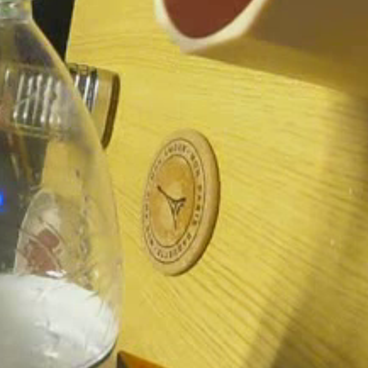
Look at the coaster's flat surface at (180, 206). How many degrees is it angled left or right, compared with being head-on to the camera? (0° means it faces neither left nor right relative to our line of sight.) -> 61° left.
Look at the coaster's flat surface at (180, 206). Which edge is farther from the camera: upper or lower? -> The upper edge.
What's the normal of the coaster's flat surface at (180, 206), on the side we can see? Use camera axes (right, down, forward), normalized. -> [-0.86, -0.12, -0.49]
